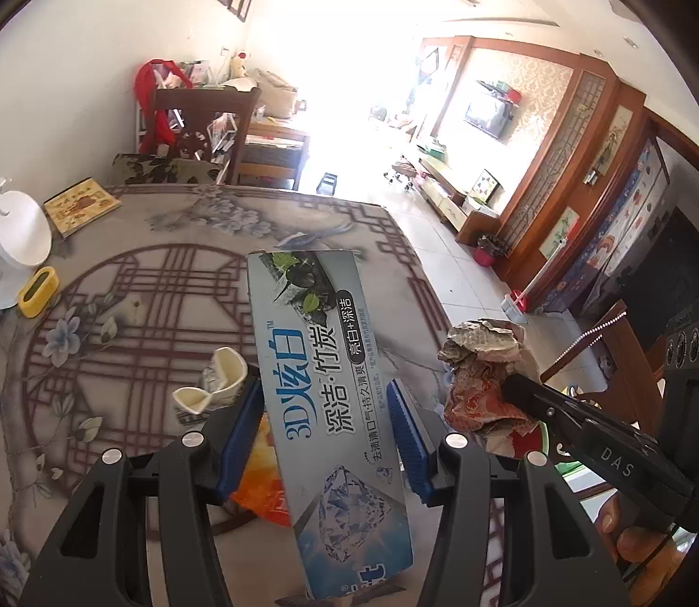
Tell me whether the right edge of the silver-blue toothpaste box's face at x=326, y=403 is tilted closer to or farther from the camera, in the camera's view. farther
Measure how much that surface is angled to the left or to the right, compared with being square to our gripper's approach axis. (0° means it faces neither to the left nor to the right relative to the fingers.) 19° right
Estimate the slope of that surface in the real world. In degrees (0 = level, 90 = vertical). 19°
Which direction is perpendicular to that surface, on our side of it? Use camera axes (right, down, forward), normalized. (0.35, -0.38, -0.86)
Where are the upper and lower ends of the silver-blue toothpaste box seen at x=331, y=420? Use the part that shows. x=296, y=244 and x=369, y=590
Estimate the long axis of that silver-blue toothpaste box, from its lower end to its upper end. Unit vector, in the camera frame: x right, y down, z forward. (-0.23, -0.92, 0.32)
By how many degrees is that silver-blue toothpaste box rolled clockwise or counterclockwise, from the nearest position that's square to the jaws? 14° CCW
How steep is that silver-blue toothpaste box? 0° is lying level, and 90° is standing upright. 19°
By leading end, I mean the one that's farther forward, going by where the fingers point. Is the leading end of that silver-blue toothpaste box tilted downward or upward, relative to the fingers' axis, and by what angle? 56° up
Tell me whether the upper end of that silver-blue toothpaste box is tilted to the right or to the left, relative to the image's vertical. left
